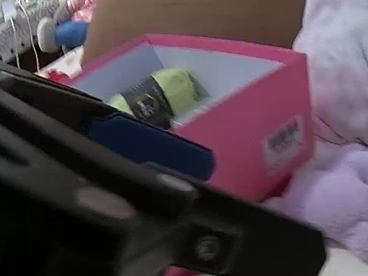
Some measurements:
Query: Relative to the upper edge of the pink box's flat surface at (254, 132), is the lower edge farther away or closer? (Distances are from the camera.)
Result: Farther away.
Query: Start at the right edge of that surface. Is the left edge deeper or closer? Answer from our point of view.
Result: Closer.
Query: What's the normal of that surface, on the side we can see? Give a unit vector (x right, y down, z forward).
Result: (0.57, 0.24, -0.79)
